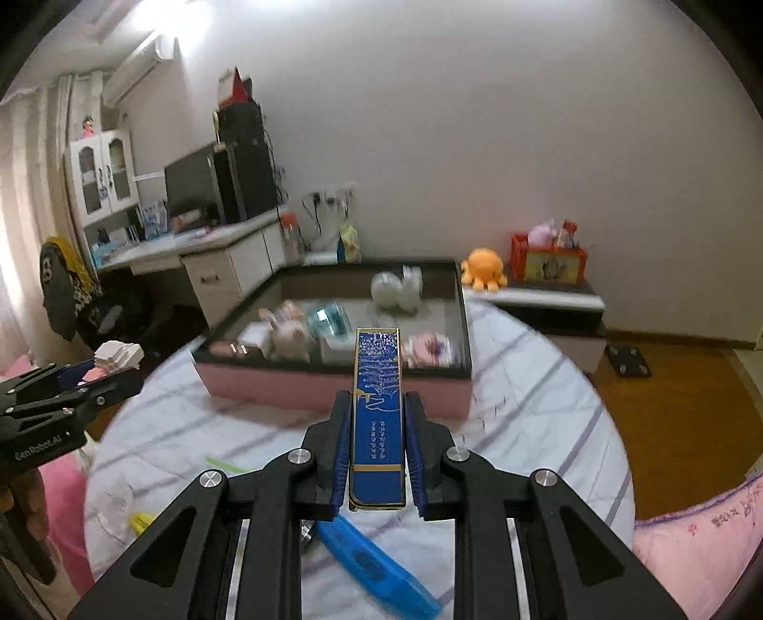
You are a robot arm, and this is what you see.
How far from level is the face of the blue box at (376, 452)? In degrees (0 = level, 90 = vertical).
16°.
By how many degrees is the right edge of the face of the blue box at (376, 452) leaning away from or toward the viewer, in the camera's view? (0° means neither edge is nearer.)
0°.
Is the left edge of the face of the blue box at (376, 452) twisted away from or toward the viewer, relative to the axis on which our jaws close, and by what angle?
0°.
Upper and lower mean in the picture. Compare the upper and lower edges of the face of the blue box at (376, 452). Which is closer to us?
Lower.
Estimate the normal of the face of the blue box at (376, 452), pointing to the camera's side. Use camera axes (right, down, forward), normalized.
[0.01, -0.70, -0.71]
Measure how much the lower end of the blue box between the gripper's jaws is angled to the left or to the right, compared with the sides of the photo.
Right by 2°.
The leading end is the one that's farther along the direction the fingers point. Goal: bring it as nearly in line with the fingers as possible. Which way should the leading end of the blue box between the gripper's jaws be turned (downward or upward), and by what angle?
Turn it down by 31°.
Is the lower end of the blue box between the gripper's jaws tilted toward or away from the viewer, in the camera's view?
Toward.
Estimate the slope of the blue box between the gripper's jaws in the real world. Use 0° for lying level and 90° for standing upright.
12°.
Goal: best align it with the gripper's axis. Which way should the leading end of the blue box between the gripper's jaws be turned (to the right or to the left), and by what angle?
Turn it right by 1°.
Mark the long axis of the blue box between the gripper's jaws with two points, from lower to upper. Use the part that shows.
(381, 509) and (375, 328)
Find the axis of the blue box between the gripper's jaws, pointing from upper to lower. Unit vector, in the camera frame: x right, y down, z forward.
[0.04, 0.68, -0.74]
